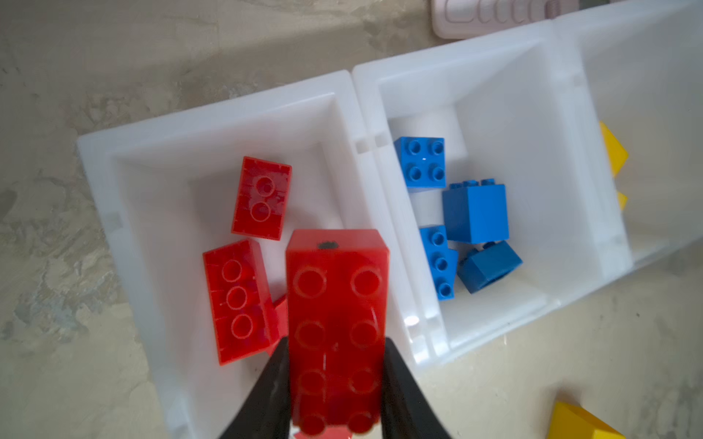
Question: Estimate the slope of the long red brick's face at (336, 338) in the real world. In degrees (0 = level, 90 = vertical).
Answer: 12°

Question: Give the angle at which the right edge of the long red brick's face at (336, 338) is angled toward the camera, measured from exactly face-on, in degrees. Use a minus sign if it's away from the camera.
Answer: -1

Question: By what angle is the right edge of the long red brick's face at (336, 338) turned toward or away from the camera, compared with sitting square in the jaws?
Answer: away from the camera by 1°

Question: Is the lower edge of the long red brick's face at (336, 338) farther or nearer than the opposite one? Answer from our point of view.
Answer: farther

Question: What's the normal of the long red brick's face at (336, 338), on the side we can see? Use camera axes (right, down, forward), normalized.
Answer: [0.08, 0.17, -0.98]

